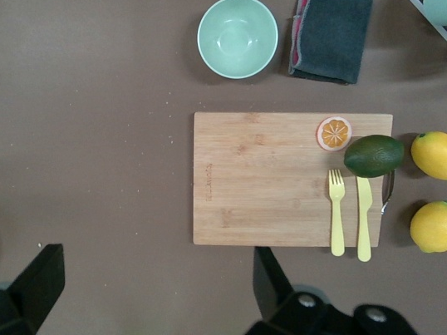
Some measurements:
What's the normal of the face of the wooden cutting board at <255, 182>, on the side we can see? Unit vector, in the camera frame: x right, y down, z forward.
x=0.08, y=0.26, z=-0.96
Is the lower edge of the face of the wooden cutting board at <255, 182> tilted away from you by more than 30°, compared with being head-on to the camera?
Nope.
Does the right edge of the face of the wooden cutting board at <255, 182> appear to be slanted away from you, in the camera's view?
Yep.
